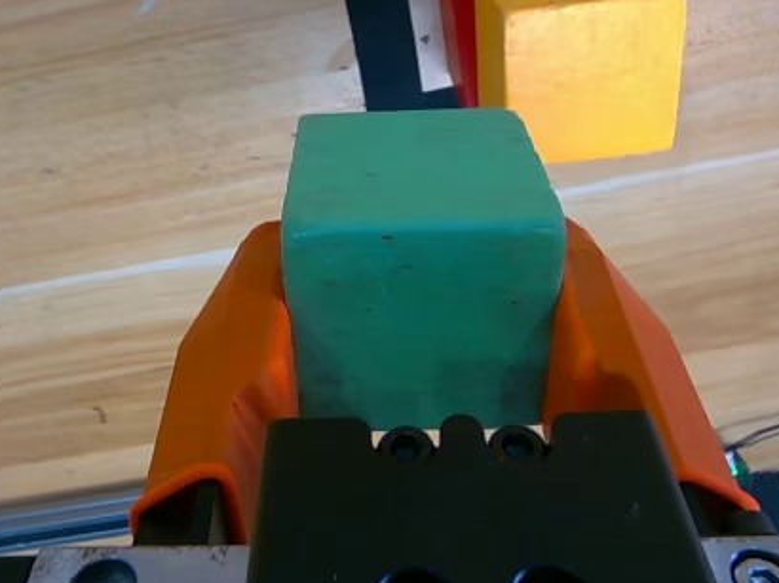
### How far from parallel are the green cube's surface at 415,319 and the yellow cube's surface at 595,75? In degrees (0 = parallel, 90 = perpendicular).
1°

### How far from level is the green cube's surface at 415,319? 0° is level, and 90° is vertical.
2°

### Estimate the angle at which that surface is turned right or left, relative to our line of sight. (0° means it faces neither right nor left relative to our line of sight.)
5° right

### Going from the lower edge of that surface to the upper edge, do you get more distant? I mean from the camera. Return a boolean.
false

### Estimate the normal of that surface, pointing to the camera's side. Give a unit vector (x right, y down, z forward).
(0.04, 0.60, -0.80)

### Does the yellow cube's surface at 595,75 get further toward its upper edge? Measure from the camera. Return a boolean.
false

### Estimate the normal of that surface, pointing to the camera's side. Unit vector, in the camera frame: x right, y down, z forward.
(0.06, 0.59, -0.81)

